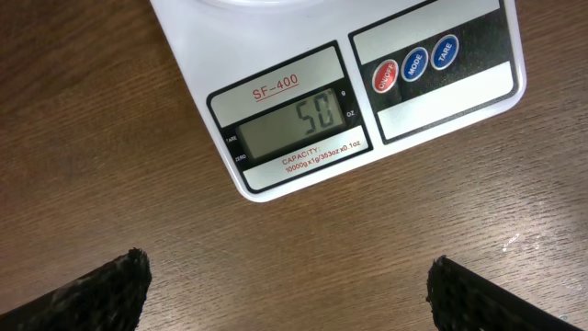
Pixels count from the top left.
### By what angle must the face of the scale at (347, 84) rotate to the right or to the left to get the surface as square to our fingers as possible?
turn it to the right by 1 degree

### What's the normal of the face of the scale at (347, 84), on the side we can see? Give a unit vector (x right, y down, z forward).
x=-0.01, y=0.27, z=-0.96

